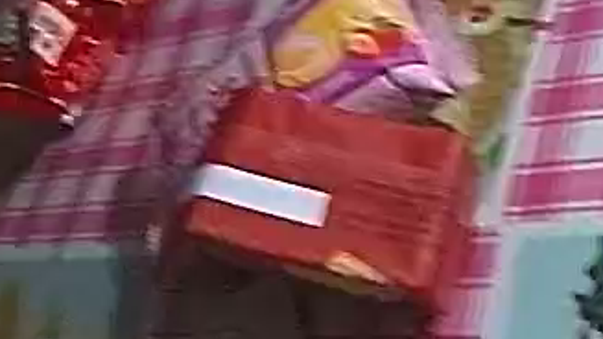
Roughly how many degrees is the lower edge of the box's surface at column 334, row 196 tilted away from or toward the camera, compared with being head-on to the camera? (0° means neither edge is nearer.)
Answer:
toward the camera by 20 degrees
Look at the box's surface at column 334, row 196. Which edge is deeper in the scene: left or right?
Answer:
the left edge
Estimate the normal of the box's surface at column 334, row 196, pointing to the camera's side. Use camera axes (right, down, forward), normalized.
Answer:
x=-0.17, y=-0.37, z=-0.91
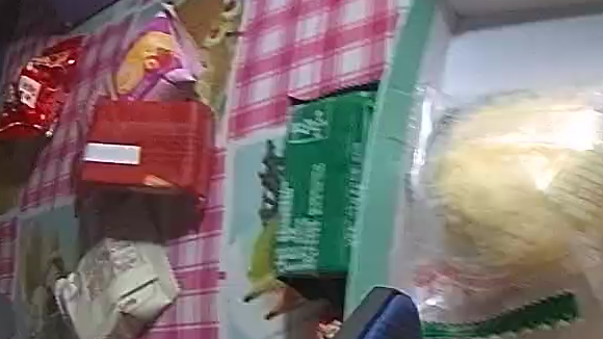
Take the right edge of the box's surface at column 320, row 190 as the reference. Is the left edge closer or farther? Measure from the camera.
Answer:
farther
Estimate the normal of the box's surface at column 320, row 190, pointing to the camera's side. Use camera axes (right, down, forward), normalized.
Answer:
x=-0.60, y=-0.36, z=-0.71
